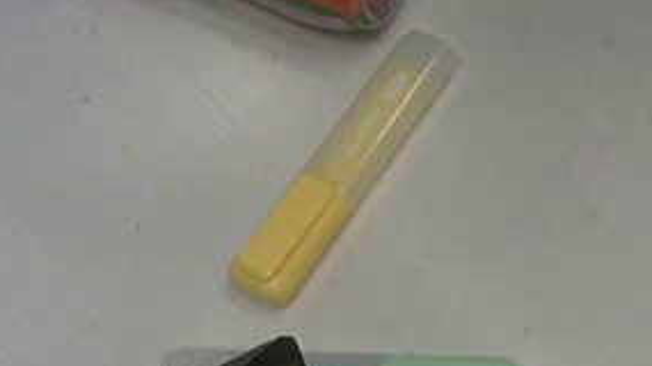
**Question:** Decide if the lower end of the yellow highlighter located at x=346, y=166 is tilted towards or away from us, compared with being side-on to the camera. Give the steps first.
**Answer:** Ends: lower x=254, y=297; upper x=436, y=37
Axis, upper to lower (right, down, forward): (-0.53, 0.77, -0.36)
Result: towards

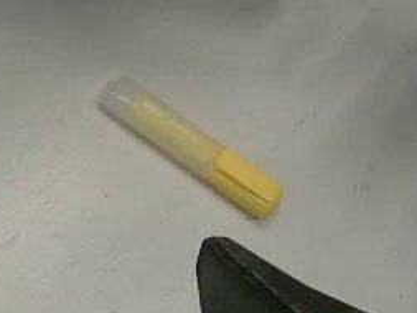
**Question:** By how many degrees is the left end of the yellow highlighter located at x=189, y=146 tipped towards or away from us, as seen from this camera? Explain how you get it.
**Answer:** Ends: left x=104, y=86; right x=277, y=209
Axis, right to left (right, down, forward): (-0.80, -0.59, -0.07)
Result: 2 deg towards

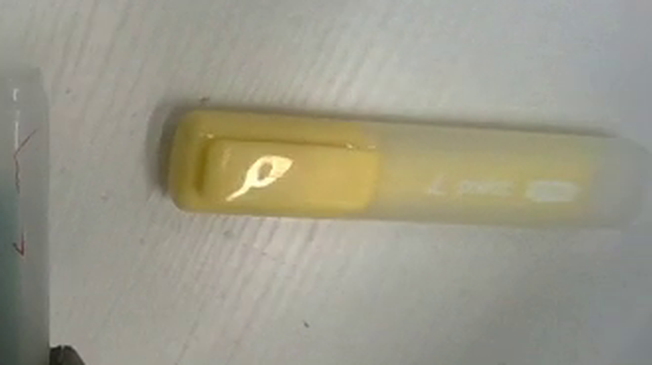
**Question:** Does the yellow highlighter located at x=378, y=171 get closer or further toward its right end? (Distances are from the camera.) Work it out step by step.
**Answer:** Ends: right x=646, y=186; left x=163, y=158
Axis, left to right (right, down, forward): (0.85, 0.07, 0.52)
Result: further

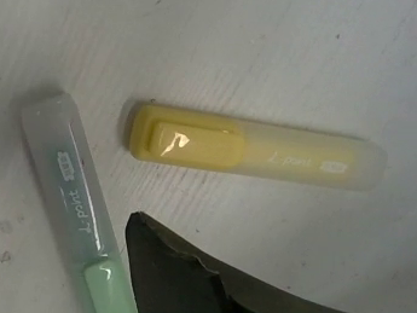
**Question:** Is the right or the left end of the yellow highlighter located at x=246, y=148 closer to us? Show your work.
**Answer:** Ends: left x=131, y=131; right x=384, y=170
Axis, right to left (right, down, forward): (-0.83, -0.13, -0.54)
Result: left

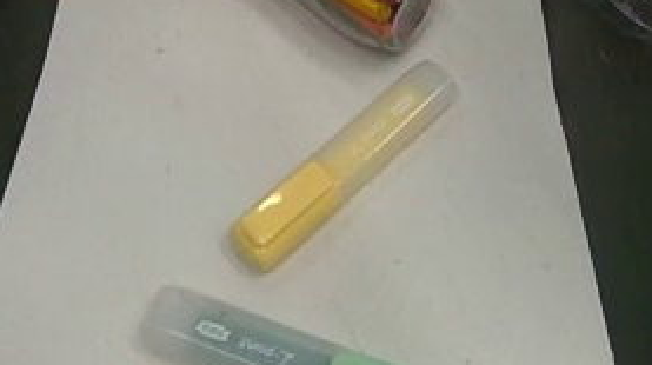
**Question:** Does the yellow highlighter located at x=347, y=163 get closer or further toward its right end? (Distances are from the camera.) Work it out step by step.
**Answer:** Ends: right x=447, y=74; left x=241, y=256
Axis, left to right (right, down, forward): (0.72, -0.61, 0.32)
Result: further

